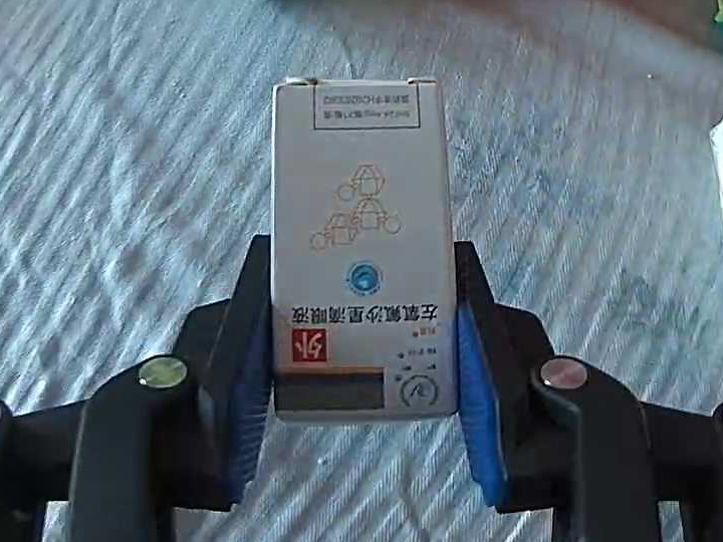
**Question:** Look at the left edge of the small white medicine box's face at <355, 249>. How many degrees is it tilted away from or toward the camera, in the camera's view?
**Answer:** Toward by 1°

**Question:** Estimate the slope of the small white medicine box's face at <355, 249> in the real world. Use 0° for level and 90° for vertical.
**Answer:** 6°

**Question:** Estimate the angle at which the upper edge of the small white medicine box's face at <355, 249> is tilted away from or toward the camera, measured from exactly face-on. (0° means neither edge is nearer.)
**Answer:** Away by 4°

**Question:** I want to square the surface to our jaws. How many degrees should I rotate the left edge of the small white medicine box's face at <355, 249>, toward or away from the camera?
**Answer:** 0°

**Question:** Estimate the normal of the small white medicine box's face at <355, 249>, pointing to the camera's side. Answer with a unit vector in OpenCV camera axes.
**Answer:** x=0.02, y=-0.04, z=-1.00

